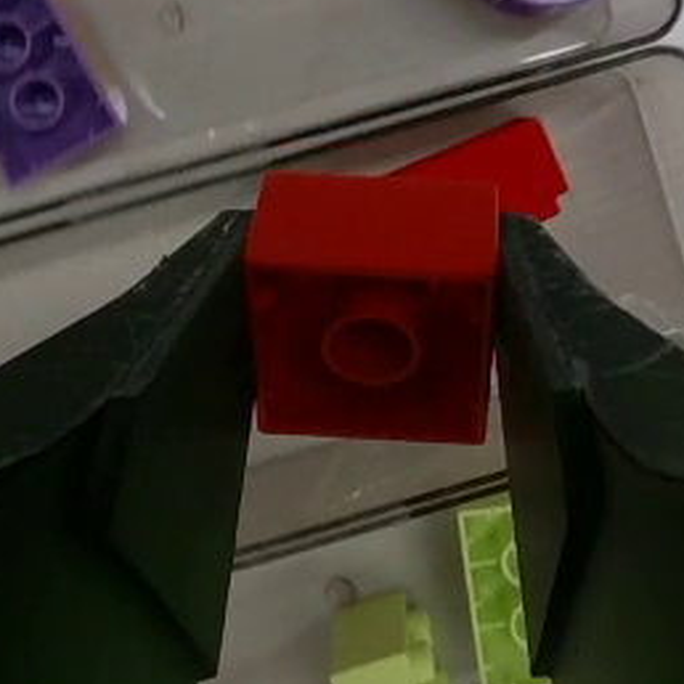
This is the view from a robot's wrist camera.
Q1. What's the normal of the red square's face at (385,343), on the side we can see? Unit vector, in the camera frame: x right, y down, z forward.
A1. (-0.08, 0.69, -0.72)

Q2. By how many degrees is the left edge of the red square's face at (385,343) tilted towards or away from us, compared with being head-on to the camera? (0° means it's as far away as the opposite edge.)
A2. 3 deg away

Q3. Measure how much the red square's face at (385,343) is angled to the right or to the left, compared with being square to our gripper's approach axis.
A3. 1 deg left

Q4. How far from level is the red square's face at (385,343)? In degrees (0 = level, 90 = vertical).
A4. 30 deg

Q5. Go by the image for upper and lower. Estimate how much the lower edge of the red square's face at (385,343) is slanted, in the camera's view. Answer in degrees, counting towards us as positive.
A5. -43

